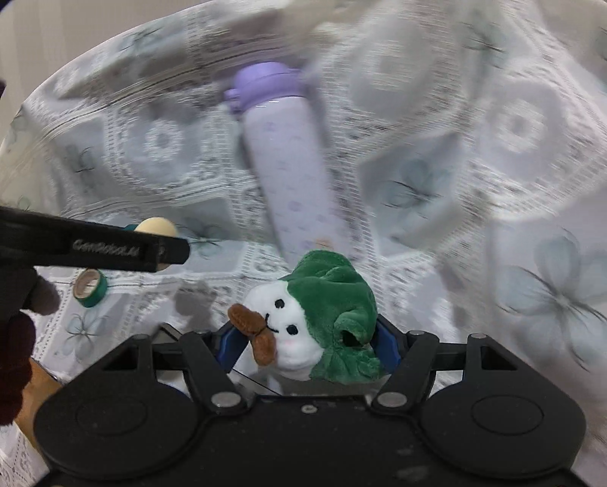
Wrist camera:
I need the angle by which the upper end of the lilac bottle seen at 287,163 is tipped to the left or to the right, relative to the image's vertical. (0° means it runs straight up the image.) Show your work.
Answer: Ends: upper 257,63; lower 318,264
Result: 17 deg to the left
